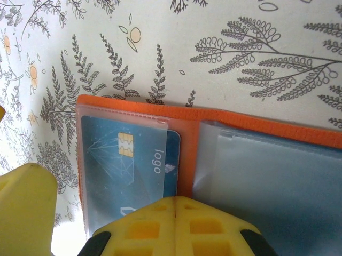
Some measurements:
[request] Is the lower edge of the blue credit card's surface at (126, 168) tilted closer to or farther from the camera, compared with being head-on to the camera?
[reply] farther
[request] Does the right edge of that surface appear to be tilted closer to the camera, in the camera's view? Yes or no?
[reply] yes
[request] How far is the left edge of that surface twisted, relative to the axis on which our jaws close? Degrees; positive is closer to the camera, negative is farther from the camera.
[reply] -26
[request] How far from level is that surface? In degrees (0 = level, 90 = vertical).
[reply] 10 deg
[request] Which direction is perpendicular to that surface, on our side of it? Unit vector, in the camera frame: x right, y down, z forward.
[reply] [-0.44, 0.23, -0.87]
